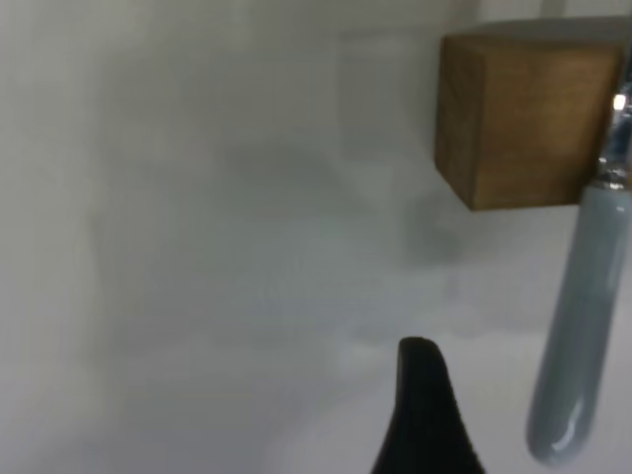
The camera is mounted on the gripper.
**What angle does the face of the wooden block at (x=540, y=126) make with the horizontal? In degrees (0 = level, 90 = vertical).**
1 degree

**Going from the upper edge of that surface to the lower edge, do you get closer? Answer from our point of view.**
no

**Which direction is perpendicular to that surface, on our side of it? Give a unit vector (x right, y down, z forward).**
(0.05, 0.40, -0.92)

